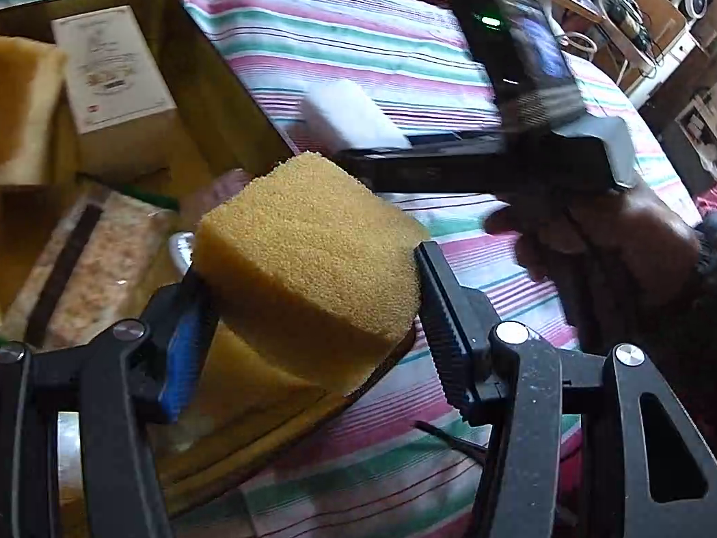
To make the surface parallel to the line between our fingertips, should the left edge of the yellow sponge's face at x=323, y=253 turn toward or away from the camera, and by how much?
turn it 21° away from the camera
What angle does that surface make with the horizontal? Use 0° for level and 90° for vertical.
13°
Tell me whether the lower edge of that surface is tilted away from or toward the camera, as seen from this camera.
toward
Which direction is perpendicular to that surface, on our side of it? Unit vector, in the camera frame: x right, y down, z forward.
x=0.42, y=-0.58, z=-0.69
